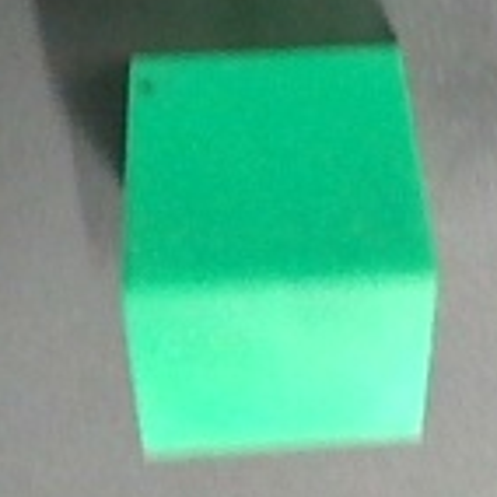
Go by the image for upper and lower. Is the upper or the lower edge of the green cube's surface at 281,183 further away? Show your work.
Normal (right, down, forward): x=-0.04, y=-0.52, z=-0.86
Result: upper
